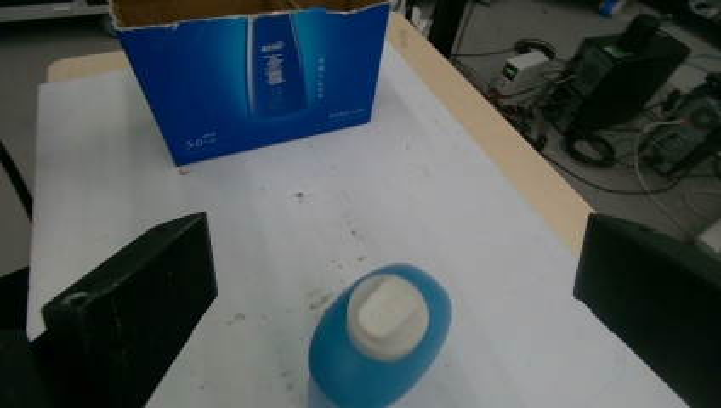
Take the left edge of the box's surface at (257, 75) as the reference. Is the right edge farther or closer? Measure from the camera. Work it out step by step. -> Normal (right, down, forward): (0.38, 0.77, -0.51)
Result: farther
